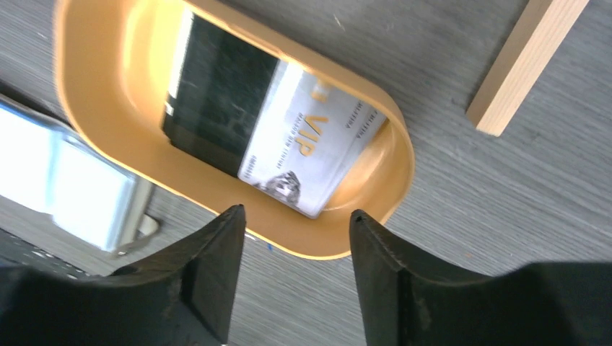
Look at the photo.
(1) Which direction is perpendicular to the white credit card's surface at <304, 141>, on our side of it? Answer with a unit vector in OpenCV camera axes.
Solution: x=-0.23, y=0.42, z=-0.88
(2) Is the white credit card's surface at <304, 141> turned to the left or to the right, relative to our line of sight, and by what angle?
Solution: 15° left
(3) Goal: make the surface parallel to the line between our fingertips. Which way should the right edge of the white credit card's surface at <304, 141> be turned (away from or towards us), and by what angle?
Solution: turn it 14° away from us
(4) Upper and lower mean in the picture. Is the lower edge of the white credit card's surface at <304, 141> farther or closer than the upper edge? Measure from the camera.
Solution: farther
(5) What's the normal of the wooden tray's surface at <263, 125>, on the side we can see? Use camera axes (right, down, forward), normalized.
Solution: x=-0.25, y=0.42, z=-0.87
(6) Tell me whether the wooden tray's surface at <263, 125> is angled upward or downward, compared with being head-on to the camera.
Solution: down
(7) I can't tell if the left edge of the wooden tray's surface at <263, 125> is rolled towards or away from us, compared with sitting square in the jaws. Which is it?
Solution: away
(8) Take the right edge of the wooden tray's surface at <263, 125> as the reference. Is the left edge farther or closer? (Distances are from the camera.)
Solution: farther
